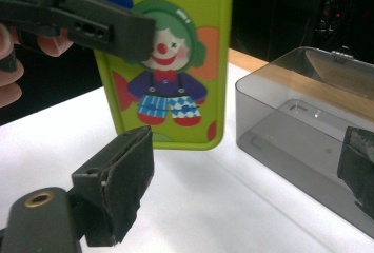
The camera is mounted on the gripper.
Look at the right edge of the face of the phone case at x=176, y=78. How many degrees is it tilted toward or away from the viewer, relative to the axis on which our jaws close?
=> 2° toward
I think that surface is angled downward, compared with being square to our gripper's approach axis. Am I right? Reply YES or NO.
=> YES
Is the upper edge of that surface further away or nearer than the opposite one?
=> nearer
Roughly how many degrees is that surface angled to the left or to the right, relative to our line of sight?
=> 13° left
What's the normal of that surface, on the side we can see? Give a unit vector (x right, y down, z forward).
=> x=-0.16, y=0.54, z=-0.83
